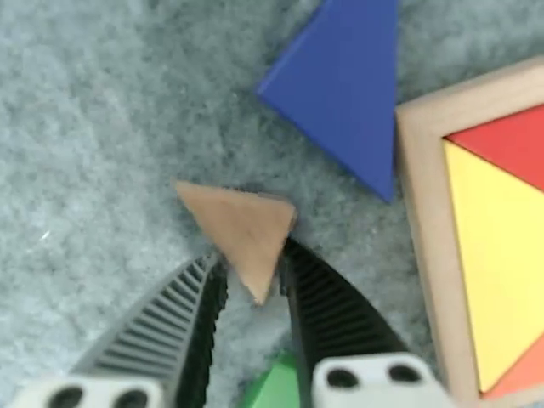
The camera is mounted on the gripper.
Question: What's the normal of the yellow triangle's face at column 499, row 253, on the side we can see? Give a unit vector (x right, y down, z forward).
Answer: (0.00, 0.38, -0.92)

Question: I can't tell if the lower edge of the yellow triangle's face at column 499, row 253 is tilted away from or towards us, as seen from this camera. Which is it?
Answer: away

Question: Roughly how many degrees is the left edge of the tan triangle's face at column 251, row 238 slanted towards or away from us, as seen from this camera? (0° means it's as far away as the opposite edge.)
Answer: 0 degrees

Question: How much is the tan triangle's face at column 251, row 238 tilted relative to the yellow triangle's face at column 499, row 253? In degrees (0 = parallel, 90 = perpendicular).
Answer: 3 degrees

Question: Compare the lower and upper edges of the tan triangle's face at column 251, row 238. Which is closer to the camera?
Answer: upper

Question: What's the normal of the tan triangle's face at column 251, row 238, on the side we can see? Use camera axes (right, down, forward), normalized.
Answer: (0.06, 0.37, -0.93)

